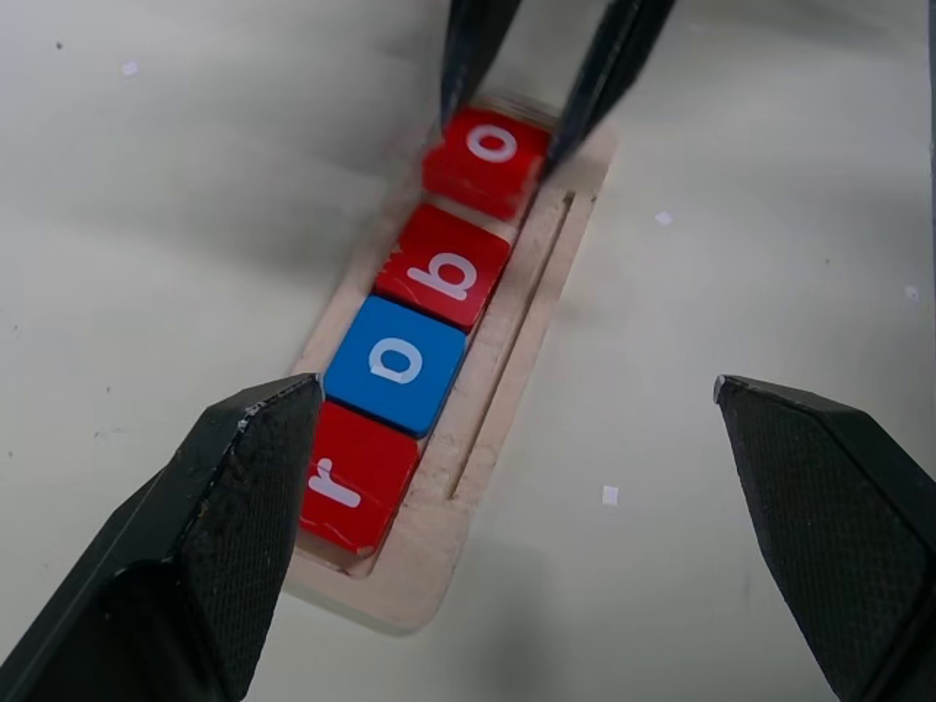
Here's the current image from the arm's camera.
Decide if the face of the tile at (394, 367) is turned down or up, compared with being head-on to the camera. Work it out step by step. Normal (right, down, forward): x=0.11, y=-0.37, z=-0.92
Result: Up
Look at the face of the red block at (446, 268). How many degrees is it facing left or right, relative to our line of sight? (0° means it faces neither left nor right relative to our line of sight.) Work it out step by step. Normal (right, down, forward): x=0.13, y=-0.35, z=-0.93
Result: Right by 6°
